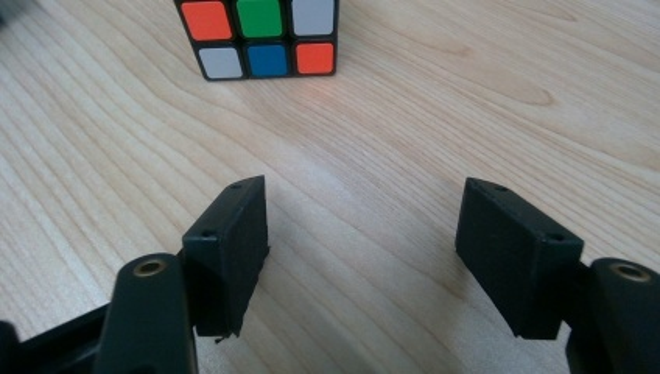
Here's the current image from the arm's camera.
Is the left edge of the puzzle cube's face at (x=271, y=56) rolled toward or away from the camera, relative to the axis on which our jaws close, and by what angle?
toward by 5 degrees
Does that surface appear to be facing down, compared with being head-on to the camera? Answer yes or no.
yes
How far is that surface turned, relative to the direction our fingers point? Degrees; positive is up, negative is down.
-40
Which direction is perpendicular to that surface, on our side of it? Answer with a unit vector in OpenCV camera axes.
x=0.08, y=0.84, z=-0.53
